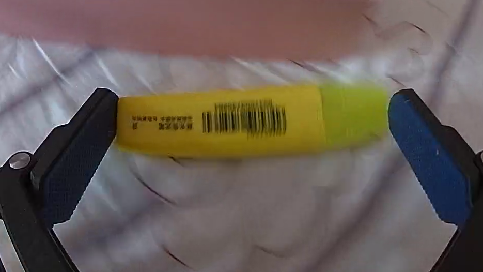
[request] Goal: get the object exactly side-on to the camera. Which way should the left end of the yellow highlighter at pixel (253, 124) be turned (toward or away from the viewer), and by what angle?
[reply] turn it away from the viewer by 5 degrees
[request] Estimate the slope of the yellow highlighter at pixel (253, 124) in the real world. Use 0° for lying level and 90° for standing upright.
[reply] 1 degree
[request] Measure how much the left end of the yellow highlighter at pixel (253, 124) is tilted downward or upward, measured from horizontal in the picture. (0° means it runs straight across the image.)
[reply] downward by 2 degrees
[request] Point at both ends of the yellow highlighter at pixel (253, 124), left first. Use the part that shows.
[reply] (115, 121) and (391, 111)
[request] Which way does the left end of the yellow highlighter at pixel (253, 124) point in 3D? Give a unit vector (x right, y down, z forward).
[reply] [-1.00, 0.03, -0.03]
